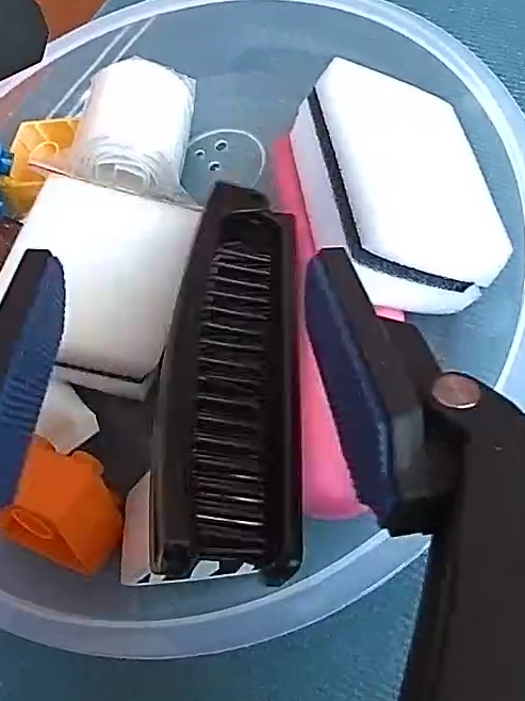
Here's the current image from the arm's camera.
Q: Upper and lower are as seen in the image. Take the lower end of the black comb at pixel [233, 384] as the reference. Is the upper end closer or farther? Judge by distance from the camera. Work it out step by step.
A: Ends: upper [247, 184]; lower [213, 581]
Axis, lower to upper (right, down, forward): x=0.03, y=-0.82, z=0.57
Result: farther
